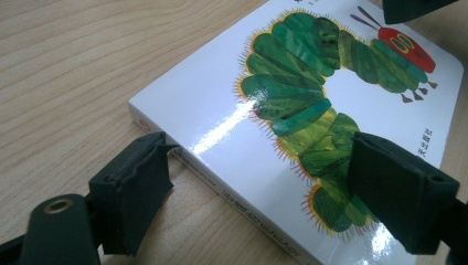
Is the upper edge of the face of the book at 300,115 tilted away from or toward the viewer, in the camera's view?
away
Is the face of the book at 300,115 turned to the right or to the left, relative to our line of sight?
right
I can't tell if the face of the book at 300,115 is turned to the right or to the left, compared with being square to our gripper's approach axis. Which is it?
right
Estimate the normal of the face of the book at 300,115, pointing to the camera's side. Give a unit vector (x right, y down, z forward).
x=0.22, y=-0.43, z=-0.87
